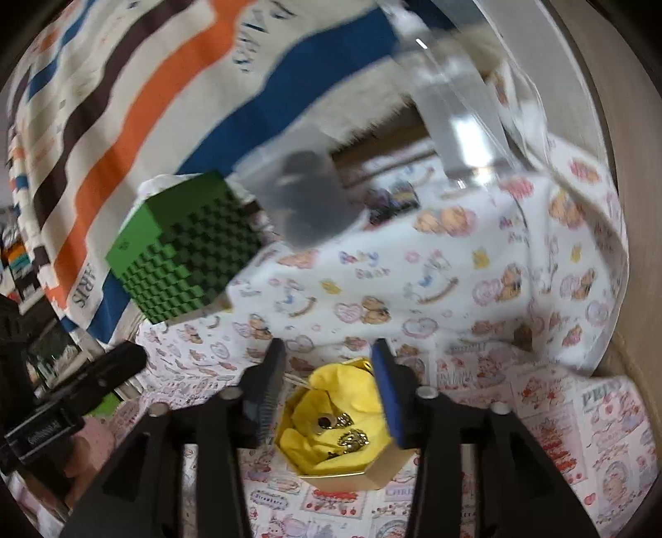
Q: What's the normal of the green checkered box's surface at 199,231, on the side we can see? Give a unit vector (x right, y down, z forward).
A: [0.87, -0.28, -0.41]
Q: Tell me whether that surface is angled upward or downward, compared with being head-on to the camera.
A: Upward
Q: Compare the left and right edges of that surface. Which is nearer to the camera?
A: The left edge
